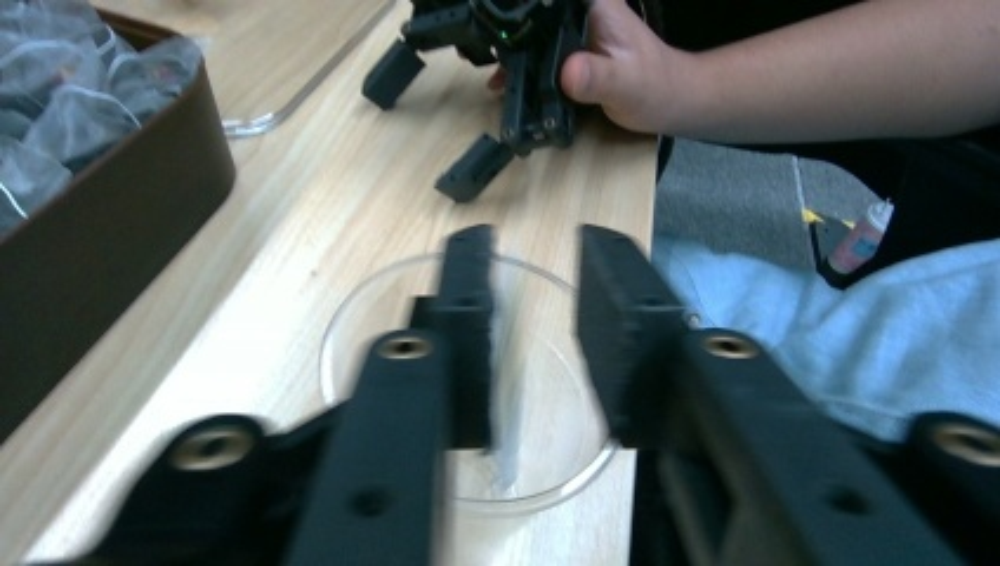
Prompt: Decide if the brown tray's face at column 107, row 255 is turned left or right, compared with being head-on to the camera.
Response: right

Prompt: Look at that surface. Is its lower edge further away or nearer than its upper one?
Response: further away

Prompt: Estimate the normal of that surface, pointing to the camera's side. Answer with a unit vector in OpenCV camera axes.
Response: (0.96, 0.28, -0.04)

